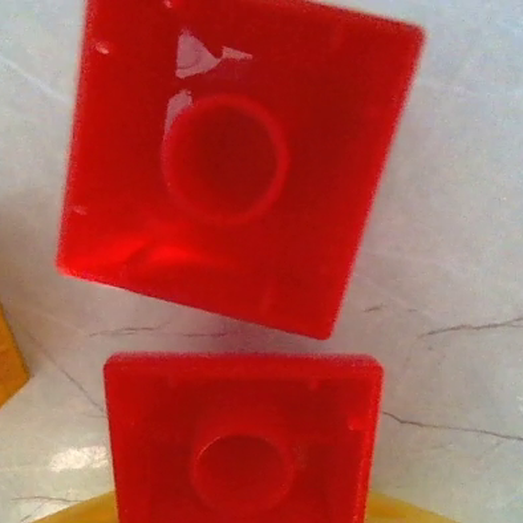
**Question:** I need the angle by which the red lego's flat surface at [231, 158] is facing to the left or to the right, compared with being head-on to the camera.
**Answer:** 7 deg to the left.

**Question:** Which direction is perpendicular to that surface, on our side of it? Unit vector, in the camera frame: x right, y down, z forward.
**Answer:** x=-0.06, y=0.25, z=-0.97

